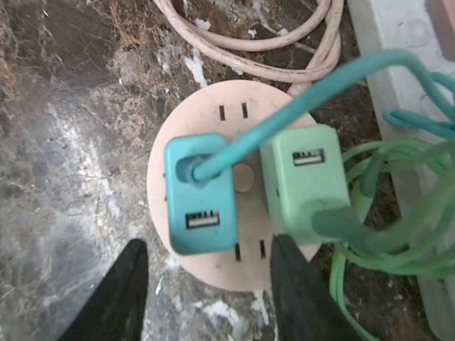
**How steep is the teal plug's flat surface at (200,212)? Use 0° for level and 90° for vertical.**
5 degrees.

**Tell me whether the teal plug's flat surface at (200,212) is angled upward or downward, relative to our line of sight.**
Downward.

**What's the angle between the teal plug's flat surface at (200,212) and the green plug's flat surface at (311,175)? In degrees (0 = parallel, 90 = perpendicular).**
3 degrees.

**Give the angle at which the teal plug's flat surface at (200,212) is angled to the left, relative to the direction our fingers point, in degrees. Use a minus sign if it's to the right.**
-4

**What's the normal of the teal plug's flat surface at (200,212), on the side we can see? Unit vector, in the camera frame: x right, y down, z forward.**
x=0.12, y=0.09, z=-0.99

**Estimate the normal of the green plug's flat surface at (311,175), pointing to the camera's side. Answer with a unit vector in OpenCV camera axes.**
x=0.08, y=0.04, z=-1.00

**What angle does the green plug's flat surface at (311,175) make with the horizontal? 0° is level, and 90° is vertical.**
2 degrees.

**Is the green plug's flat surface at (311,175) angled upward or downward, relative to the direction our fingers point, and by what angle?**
39 degrees upward.

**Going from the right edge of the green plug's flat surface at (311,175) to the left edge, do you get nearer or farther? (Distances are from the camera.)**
Nearer.

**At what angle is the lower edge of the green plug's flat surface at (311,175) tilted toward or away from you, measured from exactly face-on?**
3 degrees away from me.

